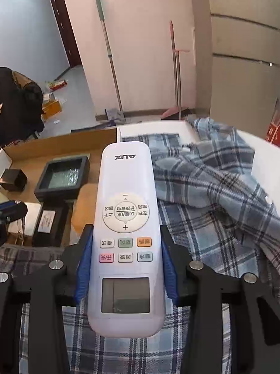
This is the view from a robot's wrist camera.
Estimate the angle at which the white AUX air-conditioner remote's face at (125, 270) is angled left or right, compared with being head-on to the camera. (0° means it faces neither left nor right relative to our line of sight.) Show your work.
Normal (right, down, forward): (-0.05, -0.55, -0.83)
Result: 7° left
